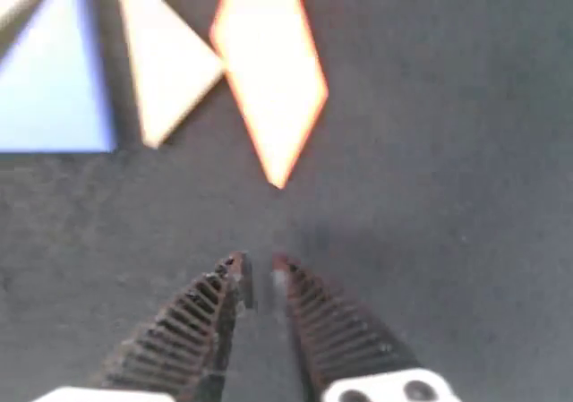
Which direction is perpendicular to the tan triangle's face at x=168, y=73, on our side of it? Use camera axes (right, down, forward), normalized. (0.09, 0.30, -0.95)
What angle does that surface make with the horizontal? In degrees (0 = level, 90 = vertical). 5 degrees
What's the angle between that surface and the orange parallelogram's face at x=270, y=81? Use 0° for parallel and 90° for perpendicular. 2 degrees
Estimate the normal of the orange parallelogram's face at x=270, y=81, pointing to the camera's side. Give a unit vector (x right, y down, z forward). (0.12, 0.31, -0.94)
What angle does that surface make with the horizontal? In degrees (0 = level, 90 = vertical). 3 degrees
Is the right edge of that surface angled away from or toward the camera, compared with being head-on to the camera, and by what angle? 5 degrees away
